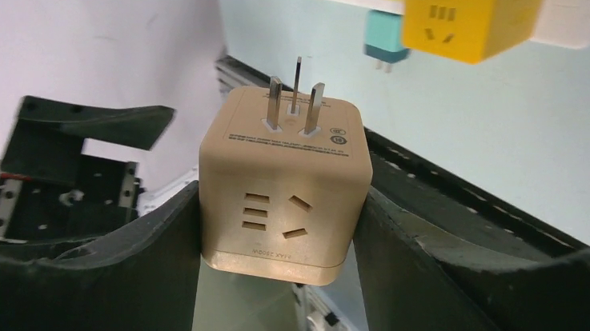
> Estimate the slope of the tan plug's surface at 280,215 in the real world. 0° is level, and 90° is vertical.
51°.
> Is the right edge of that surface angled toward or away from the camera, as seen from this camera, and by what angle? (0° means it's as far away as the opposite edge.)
Toward by 7°.
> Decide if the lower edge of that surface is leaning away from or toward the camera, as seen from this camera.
Away.
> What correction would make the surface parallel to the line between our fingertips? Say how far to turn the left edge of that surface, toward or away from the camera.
Turn it toward the camera by 5°.
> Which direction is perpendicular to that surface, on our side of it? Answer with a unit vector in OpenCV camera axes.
x=-0.05, y=0.58, z=-0.82
